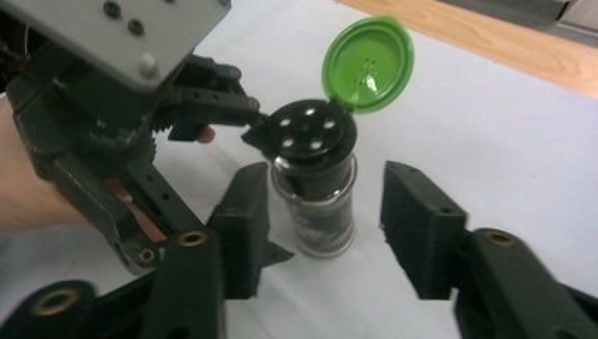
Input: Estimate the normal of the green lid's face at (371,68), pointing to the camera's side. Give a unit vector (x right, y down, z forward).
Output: x=-0.35, y=-0.04, z=-0.94
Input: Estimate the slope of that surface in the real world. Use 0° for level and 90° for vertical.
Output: 33°
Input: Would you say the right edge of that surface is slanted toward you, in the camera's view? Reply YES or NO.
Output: YES
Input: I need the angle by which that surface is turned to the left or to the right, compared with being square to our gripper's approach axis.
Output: To the left by 22°
